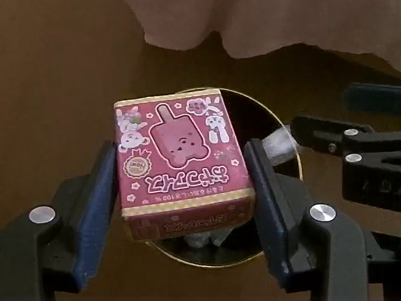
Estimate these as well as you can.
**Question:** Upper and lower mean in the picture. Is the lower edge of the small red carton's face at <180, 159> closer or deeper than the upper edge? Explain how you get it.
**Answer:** Normal (right, down, forward): [0.00, -0.61, -0.79]
Result: Closer

